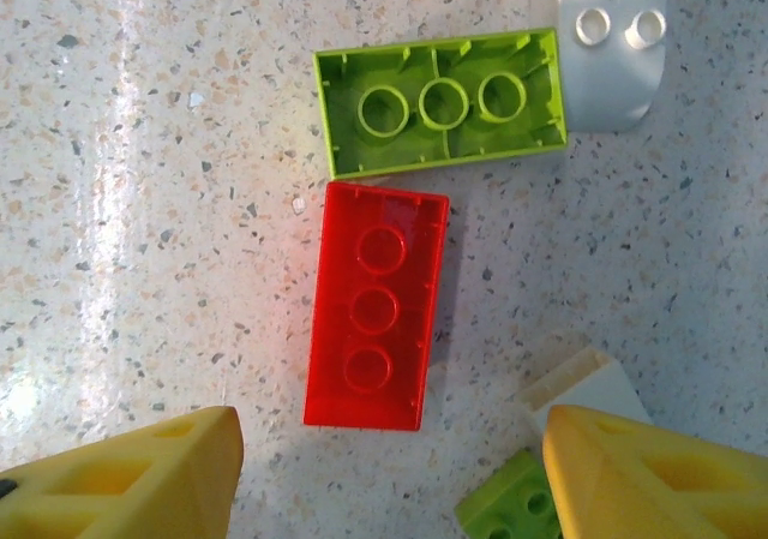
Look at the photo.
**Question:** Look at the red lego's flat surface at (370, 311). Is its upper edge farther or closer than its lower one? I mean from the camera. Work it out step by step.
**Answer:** Normal (right, down, forward): (0.13, 0.11, -0.99)
Result: Closer

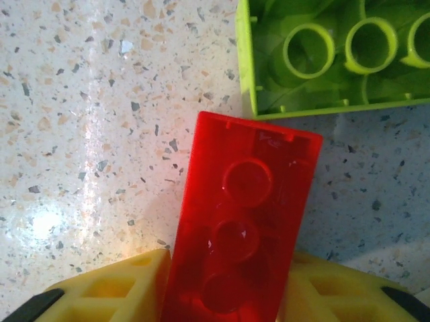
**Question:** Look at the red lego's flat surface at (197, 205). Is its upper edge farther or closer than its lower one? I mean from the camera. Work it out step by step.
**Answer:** Normal (right, down, forward): (-0.07, 0.11, -0.99)
Result: Closer

